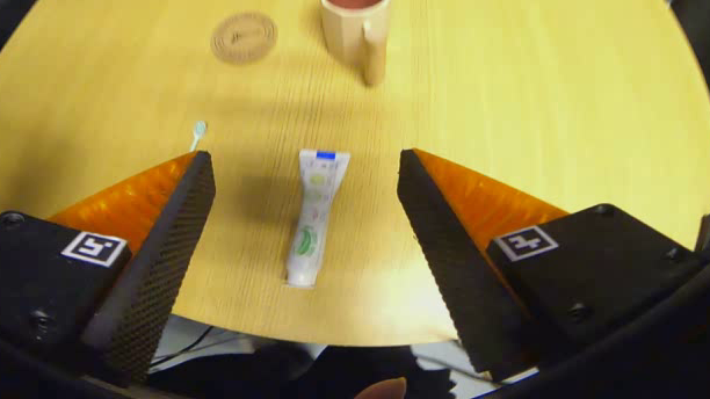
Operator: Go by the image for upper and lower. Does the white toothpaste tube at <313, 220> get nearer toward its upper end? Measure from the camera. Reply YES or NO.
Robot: NO
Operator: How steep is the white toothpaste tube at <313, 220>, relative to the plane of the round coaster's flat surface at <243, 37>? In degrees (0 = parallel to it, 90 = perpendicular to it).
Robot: 6°
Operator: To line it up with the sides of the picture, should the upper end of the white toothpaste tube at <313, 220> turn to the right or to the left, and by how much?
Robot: turn it 11° left
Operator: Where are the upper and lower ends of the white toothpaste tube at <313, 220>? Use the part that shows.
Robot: <326, 150> and <298, 288>
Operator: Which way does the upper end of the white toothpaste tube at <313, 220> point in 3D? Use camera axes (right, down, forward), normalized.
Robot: [0.09, -0.96, 0.25]
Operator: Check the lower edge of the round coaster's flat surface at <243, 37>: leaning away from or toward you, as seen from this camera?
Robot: toward
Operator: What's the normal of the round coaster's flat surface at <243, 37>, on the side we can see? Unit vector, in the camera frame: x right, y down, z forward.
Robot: [-0.03, -0.14, -0.99]
